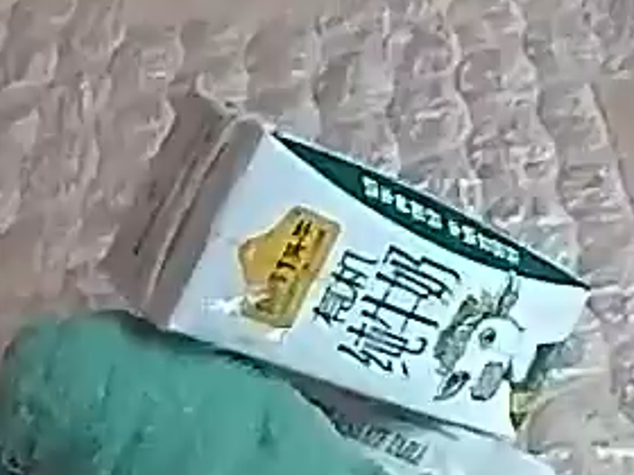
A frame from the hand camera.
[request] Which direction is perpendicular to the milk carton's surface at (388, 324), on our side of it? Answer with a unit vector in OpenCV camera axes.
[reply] x=0.55, y=0.33, z=-0.77
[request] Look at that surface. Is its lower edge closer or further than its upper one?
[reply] Further
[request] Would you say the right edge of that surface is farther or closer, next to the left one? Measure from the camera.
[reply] Farther
